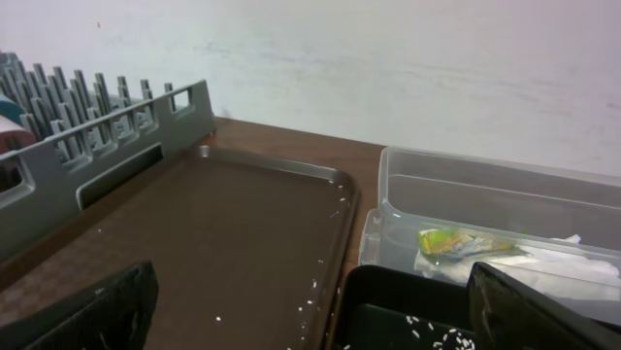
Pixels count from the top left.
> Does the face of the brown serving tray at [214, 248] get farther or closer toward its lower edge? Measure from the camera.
closer
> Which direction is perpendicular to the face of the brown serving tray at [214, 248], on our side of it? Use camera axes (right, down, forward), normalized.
x=0.06, y=-0.86, z=-0.50
